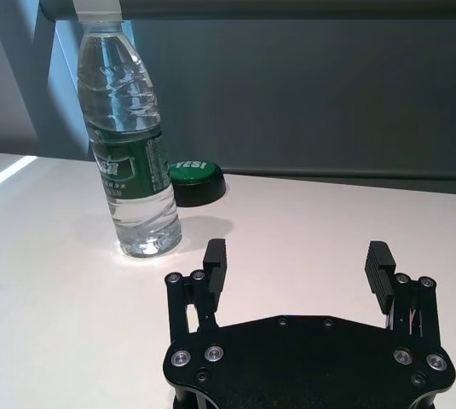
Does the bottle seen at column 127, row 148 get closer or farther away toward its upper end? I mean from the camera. closer
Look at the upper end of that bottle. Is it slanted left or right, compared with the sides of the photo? left
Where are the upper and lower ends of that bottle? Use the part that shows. column 97, row 23 and column 154, row 255
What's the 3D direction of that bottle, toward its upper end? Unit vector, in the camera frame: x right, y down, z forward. x=-0.10, y=-0.89, z=-0.45
